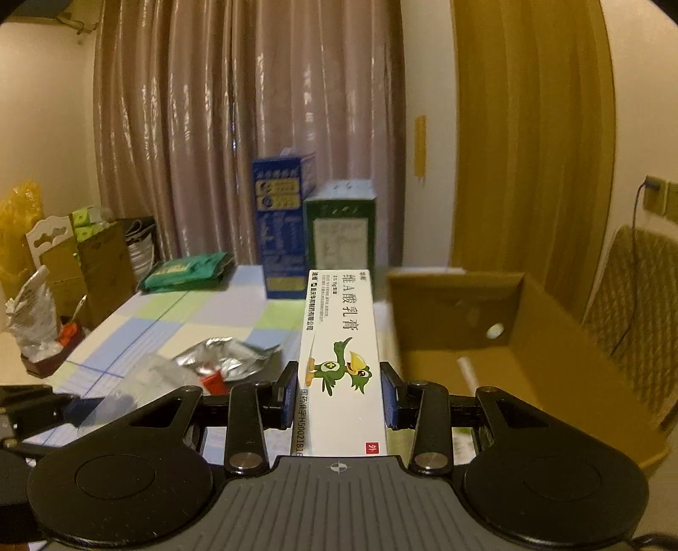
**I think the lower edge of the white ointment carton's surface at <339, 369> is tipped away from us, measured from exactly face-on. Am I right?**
no

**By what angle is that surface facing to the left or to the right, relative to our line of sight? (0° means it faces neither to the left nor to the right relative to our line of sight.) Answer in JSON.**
{"direction": "left", "degrees": 4}

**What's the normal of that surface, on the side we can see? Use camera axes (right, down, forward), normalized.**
x=-0.05, y=-0.79, z=-0.61

